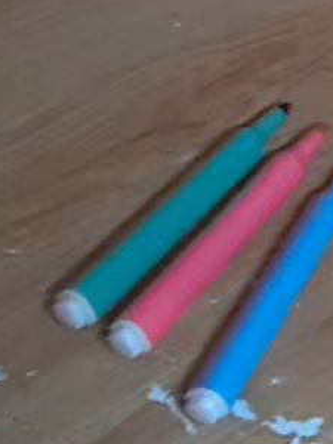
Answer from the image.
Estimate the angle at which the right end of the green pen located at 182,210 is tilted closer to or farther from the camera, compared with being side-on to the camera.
Farther from the camera by 29°
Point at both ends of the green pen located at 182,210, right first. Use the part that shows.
289,107 and 64,325
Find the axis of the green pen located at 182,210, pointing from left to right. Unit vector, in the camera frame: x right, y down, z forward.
[0.63, -0.63, 0.46]
